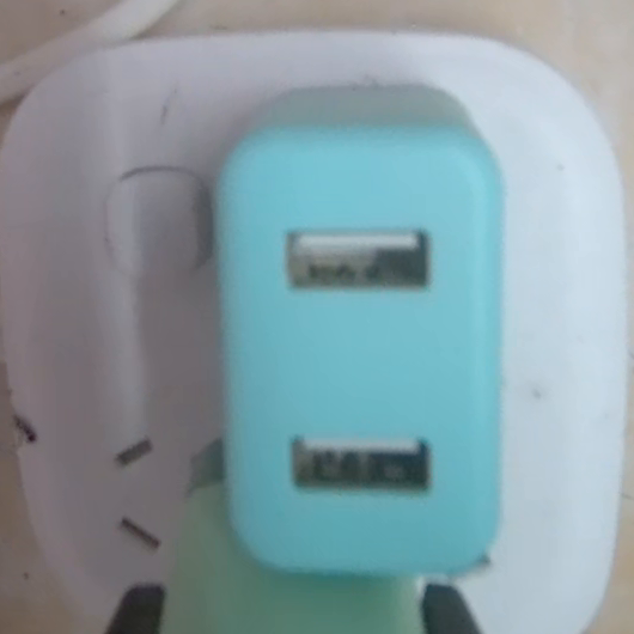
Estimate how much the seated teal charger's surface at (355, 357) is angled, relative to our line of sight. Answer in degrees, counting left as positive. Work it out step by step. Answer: Normal (right, down, forward): (-0.08, 0.32, -0.94)
Result: 2
